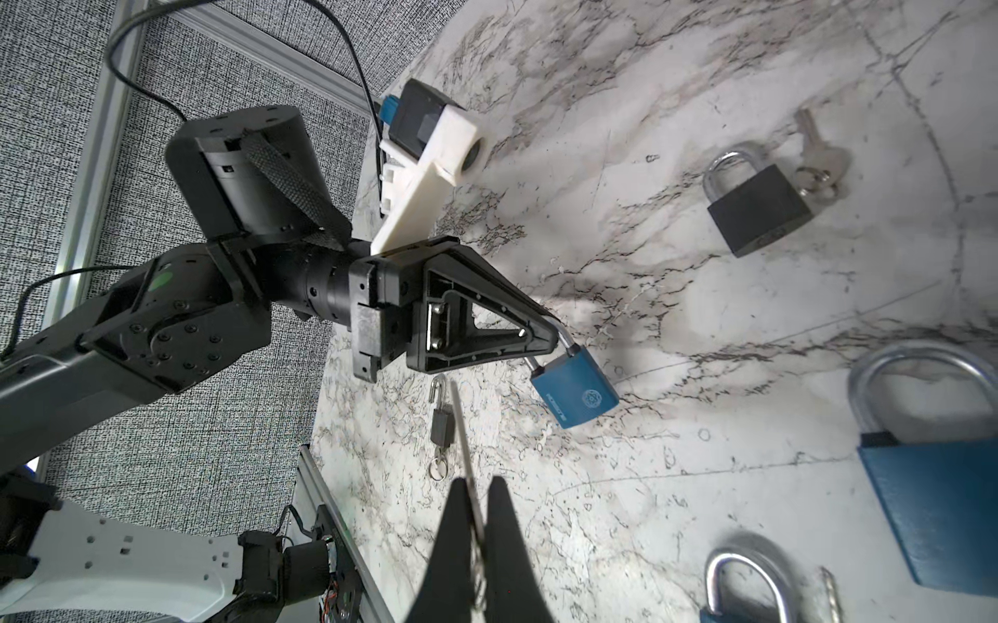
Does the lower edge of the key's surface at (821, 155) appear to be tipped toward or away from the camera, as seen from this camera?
toward the camera
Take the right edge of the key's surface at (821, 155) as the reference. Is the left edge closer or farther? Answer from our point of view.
farther
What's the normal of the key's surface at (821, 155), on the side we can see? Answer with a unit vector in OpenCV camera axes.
(-0.76, -0.18, -0.62)
